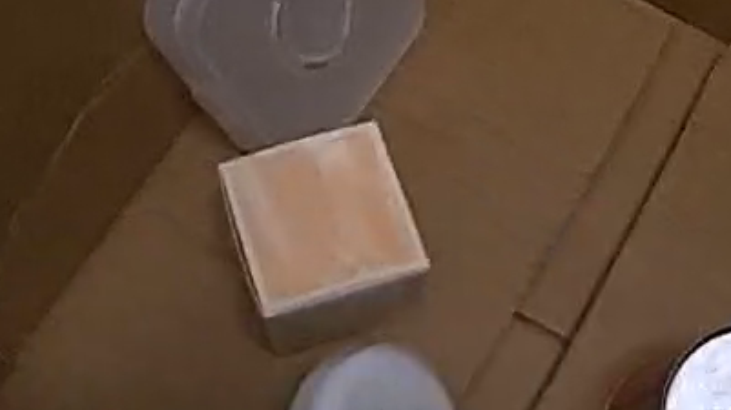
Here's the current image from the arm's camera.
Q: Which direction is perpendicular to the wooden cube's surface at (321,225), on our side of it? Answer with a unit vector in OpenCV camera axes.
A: x=0.01, y=-0.32, z=-0.95
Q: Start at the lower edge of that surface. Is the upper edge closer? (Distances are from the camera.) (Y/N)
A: N
